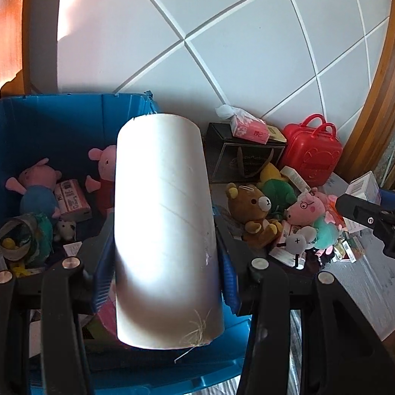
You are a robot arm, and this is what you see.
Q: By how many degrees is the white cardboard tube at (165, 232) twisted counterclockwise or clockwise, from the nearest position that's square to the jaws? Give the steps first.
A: Ends: upper (158, 113); lower (171, 349)
Axis, lower to upper (right, down, forward): [-0.11, -0.95, 0.28]
Fingers: [-0.15, -0.41, 0.90]
Result: CCW by 4 degrees
